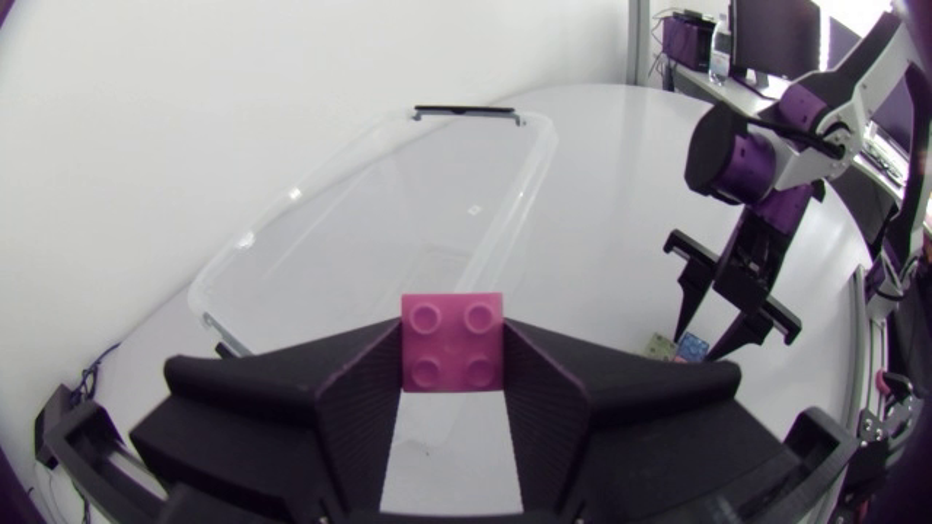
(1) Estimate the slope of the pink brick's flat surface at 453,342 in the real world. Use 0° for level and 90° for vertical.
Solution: 33 deg
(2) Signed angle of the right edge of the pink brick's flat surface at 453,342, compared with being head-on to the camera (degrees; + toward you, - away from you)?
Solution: -1
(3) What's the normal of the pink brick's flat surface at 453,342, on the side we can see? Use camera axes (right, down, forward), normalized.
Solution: [0.05, -0.19, -0.98]
